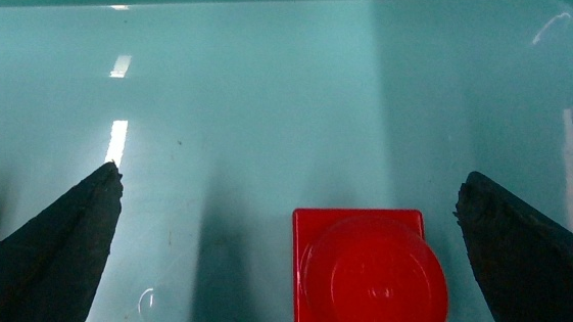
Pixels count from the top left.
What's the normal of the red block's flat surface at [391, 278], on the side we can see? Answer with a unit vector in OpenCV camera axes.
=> x=0.49, y=-0.16, z=-0.86
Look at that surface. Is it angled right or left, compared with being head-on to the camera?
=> Right
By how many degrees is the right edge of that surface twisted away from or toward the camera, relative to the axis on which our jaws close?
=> 25 degrees away from the camera
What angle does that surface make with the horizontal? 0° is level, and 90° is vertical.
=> 28 degrees
